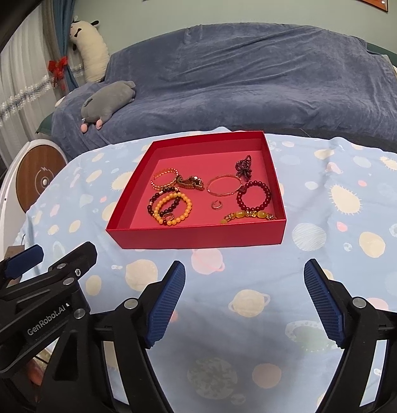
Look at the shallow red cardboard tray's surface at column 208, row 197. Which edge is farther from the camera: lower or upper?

the upper edge

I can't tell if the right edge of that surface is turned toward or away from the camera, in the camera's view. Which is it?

toward the camera

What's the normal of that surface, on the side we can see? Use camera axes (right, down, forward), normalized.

[-0.21, -0.69, -0.70]

